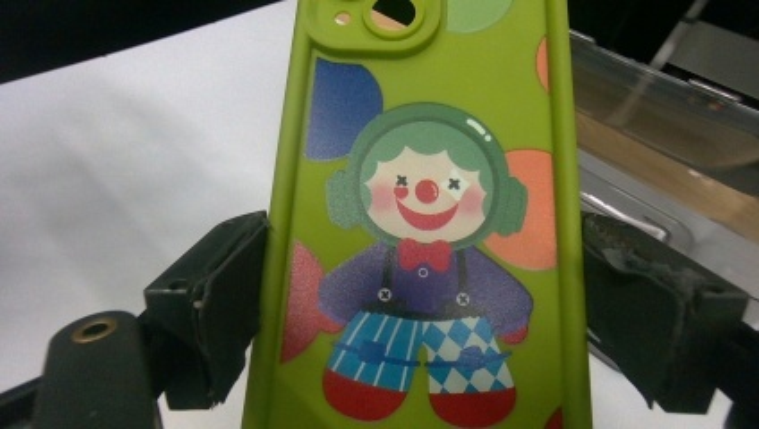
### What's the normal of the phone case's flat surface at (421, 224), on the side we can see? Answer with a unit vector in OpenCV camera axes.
x=-0.07, y=-0.23, z=-0.97

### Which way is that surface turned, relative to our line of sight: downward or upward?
upward

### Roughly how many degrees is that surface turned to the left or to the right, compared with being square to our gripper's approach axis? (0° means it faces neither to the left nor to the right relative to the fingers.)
5° to the left

